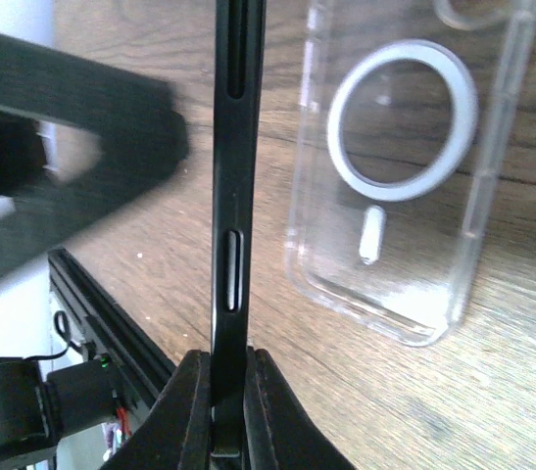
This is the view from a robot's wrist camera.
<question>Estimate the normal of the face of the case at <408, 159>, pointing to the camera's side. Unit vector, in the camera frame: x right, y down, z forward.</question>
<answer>(-0.73, 0.10, -0.68)</answer>
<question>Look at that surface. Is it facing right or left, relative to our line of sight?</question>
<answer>Left.</answer>
